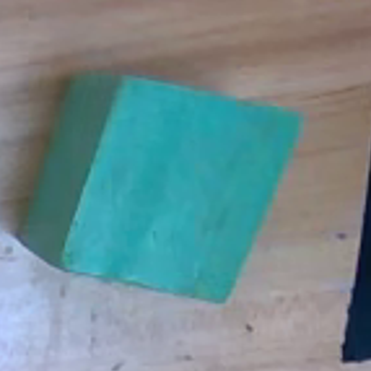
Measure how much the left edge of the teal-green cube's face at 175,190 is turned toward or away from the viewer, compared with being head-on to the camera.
20° toward the viewer
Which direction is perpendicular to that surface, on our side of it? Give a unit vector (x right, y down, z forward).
x=0.35, y=0.11, z=-0.93
